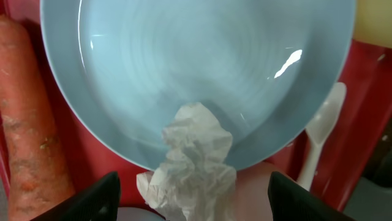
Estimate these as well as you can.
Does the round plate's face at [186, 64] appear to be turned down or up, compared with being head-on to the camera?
Down

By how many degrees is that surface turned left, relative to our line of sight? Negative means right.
-6

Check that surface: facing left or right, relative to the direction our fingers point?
Right

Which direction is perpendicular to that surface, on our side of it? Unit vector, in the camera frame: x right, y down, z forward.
(0.15, 0.36, -0.92)

